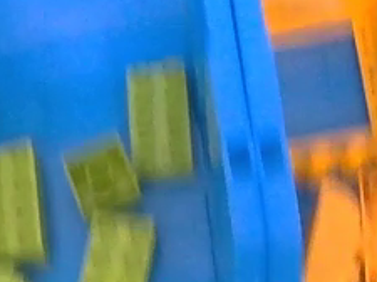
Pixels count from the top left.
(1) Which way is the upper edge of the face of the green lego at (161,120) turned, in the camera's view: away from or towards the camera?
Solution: away from the camera
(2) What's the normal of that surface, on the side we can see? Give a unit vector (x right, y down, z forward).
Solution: (-0.08, -0.49, -0.87)
